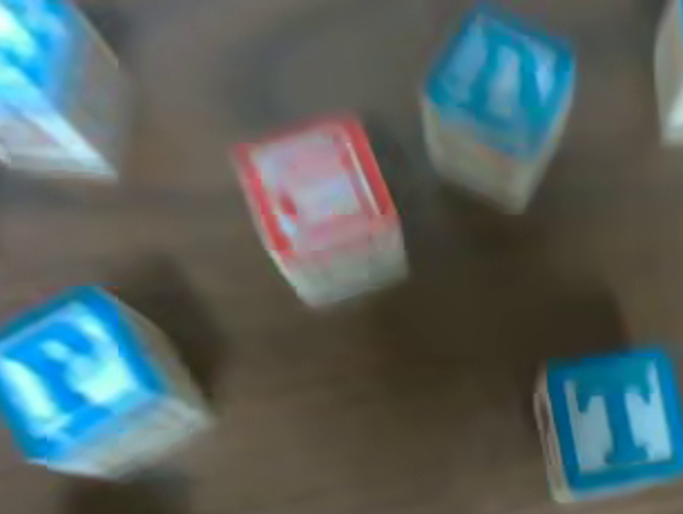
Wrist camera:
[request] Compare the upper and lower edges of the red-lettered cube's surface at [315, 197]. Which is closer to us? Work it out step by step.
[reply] Normal (right, down, forward): (-0.16, -0.35, -0.92)
Result: lower
